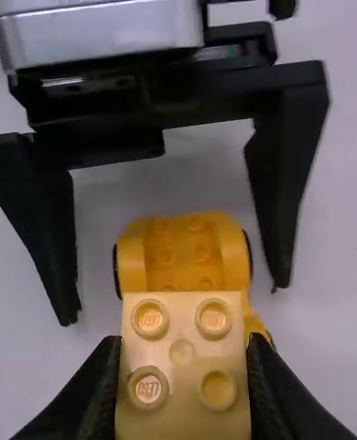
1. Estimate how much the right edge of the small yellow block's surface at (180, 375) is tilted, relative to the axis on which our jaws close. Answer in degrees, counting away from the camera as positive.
3
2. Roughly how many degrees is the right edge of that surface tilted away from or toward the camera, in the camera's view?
1 degree away
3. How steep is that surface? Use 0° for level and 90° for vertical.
6 degrees
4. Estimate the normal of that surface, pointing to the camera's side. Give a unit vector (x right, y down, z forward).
(0.02, -0.45, -0.89)
